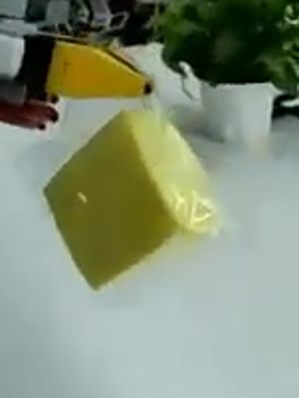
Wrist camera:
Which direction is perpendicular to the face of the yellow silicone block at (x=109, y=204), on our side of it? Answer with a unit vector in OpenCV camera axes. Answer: (-0.63, 0.13, -0.77)
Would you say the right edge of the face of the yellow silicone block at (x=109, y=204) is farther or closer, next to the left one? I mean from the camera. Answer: closer
